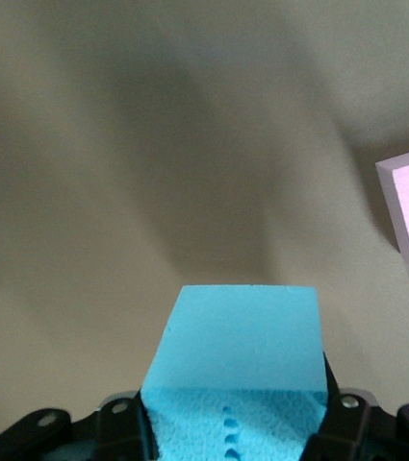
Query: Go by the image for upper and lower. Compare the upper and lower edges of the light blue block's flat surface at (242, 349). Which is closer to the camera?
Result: Lower.
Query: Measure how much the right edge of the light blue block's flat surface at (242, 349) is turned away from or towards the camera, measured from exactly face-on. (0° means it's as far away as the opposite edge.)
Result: 3° towards.
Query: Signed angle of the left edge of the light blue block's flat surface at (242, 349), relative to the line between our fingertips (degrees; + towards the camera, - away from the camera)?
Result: 1
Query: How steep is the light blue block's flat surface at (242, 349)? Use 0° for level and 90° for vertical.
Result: 81°.
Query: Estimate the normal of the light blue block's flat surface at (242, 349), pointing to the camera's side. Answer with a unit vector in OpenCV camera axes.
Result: x=-0.07, y=-0.92, z=-0.39
